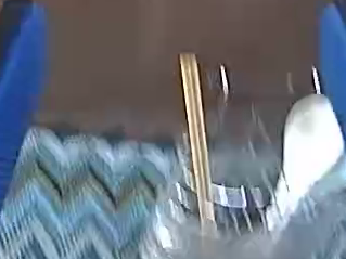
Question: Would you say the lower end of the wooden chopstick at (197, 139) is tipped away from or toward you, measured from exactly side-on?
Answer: away from me

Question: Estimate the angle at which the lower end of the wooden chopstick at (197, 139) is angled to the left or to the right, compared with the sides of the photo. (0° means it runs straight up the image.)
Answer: to the right by 6°

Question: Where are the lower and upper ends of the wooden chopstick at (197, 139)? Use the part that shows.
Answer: (207, 225) and (188, 53)

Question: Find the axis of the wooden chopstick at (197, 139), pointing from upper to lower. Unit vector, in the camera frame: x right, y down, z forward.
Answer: (0.10, 0.94, 0.33)

